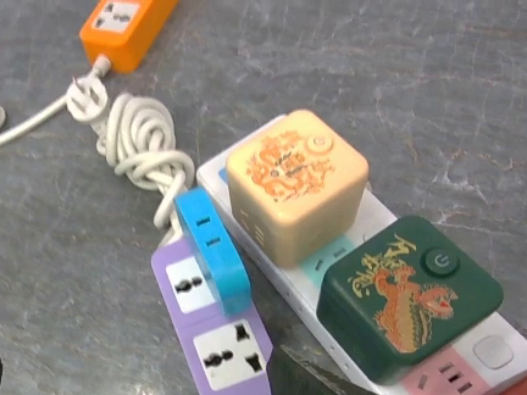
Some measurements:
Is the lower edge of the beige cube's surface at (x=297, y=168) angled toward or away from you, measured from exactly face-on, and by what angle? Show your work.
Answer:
Normal (right, down, forward): x=-0.02, y=-0.53, z=-0.85
Result: toward by 35 deg
